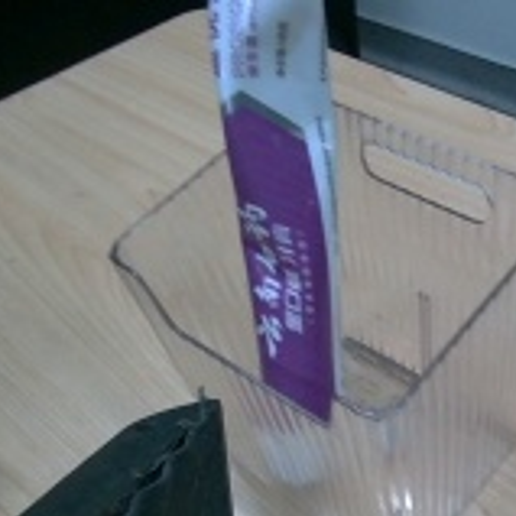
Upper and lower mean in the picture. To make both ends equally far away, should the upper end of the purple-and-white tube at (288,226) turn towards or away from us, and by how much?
Turn it away from us by 6°
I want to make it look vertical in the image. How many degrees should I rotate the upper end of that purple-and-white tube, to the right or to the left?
Turn it right by 6°
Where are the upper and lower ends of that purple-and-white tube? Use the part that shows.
(266,0) and (308,425)
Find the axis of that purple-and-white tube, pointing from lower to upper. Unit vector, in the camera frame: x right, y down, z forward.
(-0.09, -0.99, -0.14)
